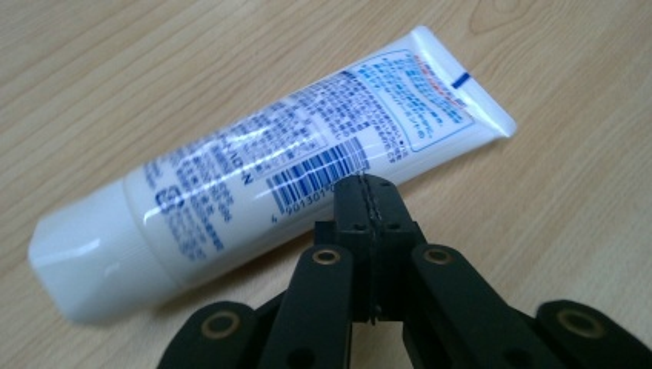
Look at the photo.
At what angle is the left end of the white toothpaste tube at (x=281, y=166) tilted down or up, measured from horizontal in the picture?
28° down.

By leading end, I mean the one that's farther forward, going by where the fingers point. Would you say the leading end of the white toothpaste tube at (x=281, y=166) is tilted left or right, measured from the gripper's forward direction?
Right.

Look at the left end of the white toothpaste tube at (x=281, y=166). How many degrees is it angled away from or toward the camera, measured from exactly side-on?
12° toward.

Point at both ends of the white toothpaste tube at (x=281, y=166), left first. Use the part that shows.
(x=47, y=290) and (x=487, y=58)

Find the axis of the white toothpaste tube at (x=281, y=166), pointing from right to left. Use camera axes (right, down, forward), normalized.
[-0.85, 0.48, -0.22]

